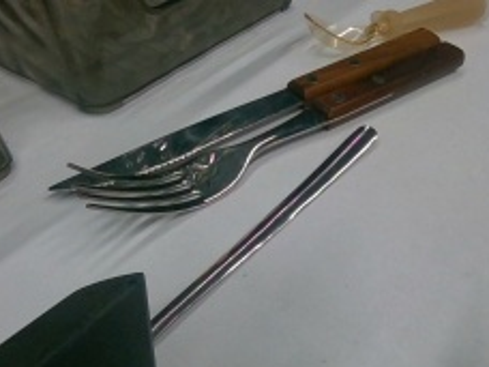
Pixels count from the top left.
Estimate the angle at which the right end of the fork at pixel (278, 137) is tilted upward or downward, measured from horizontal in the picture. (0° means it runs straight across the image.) 27 deg upward.
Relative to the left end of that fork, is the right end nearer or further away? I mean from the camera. Further away.
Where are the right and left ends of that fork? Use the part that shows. (460, 46) and (98, 228)
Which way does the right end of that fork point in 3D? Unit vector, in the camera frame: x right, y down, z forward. (0.82, -0.45, 0.37)
